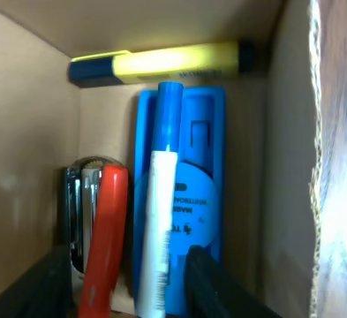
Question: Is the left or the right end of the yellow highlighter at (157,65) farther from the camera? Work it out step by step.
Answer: Ends: right (254,56); left (68,74)
Axis, left to right (right, down, forward): [0.98, 0.01, -0.17]
Result: The left end.

